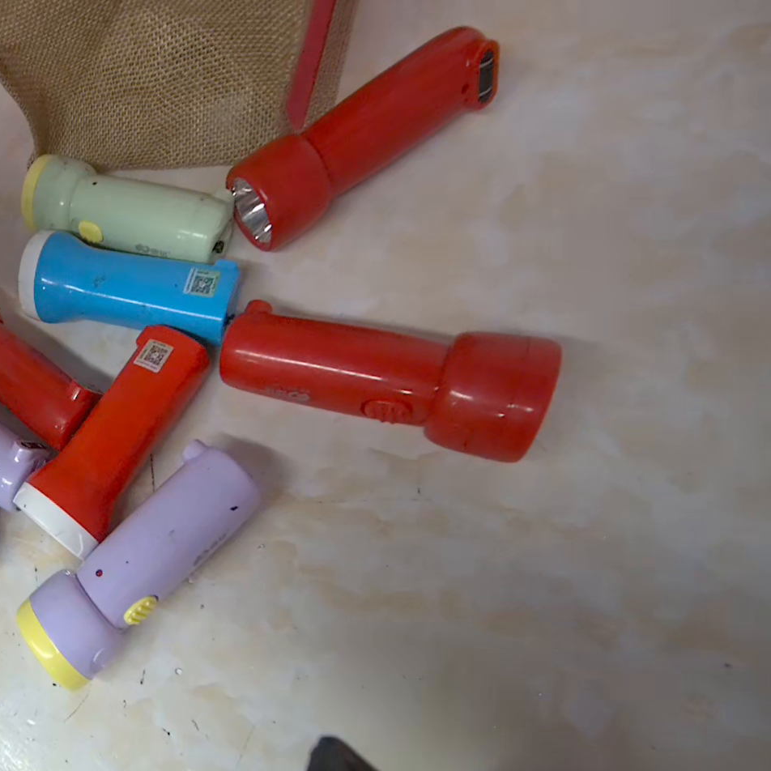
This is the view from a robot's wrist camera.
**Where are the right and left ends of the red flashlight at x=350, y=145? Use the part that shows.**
x=497, y=42 and x=237, y=223

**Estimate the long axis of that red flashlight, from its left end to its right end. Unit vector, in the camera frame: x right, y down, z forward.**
x=0.75, y=-0.51, z=0.43

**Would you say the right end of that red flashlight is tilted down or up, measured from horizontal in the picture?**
up

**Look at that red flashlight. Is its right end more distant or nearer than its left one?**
more distant

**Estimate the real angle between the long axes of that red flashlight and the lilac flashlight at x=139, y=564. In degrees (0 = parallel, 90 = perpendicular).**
13°

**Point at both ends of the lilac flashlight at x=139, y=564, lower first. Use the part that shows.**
x=42, y=664 and x=236, y=463

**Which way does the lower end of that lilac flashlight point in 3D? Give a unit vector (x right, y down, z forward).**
x=-0.59, y=0.66, z=-0.46

